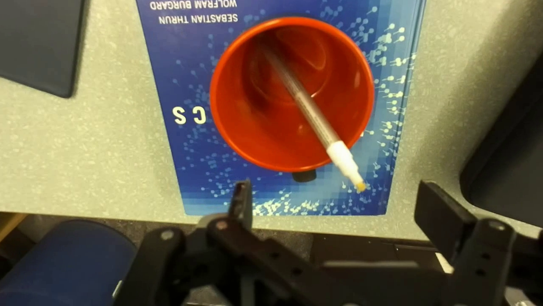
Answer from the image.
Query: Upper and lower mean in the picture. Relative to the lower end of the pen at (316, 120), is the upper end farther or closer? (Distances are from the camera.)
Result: farther
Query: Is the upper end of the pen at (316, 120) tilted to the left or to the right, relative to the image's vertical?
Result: to the left
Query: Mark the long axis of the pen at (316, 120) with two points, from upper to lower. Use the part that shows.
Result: (268, 48) and (363, 190)
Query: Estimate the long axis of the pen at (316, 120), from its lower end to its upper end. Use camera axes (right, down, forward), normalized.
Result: (-0.44, -0.79, 0.43)
